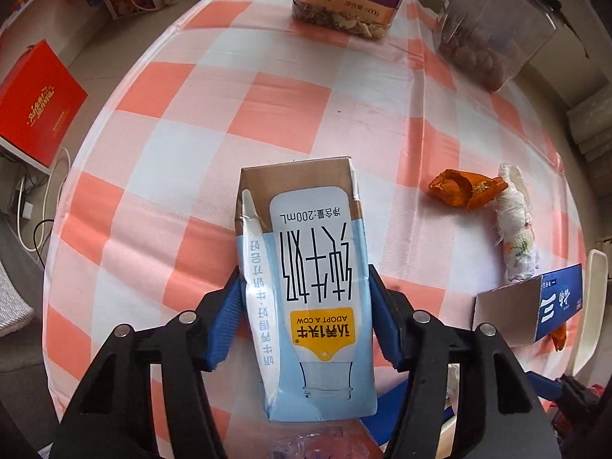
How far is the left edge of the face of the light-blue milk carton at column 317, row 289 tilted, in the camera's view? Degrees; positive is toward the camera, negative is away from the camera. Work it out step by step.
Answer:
Normal (right, down, forward): (-0.14, -0.10, -0.99)
Result: -5
